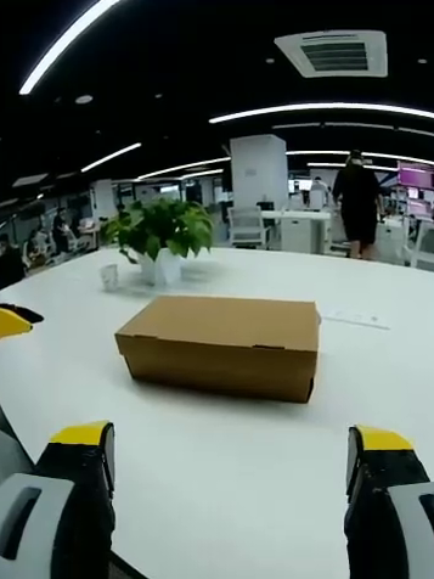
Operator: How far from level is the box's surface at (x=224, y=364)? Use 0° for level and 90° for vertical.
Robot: 88 deg
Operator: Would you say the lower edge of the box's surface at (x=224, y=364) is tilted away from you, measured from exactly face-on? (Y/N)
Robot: Y
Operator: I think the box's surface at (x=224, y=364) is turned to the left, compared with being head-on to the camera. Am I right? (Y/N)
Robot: Y
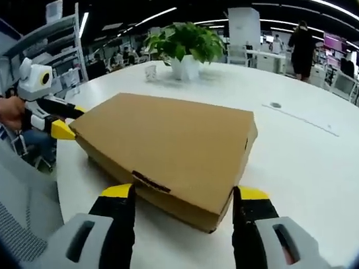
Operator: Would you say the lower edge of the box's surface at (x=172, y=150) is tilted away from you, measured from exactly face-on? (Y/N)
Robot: N
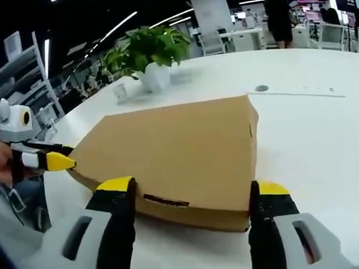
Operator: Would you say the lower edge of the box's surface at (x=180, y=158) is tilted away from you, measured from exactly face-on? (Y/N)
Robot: N
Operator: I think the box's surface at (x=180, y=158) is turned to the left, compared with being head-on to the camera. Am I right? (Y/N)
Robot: Y
